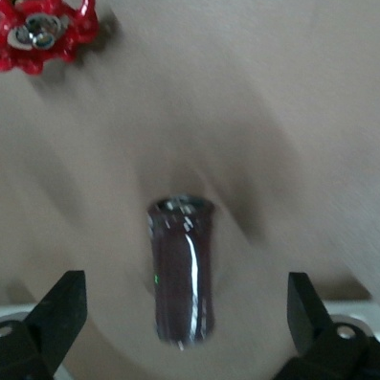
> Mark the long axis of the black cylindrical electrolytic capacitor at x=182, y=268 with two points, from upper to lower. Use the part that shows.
x=180, y=196 and x=185, y=348
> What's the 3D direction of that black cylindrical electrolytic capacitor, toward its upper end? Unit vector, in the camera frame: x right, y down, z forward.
x=-0.03, y=-0.98, z=-0.20
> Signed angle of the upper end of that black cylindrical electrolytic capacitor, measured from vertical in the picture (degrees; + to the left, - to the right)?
2
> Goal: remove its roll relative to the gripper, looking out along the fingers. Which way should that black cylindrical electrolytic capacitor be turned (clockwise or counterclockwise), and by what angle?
0 deg
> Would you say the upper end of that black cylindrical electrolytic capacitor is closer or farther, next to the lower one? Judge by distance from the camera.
closer
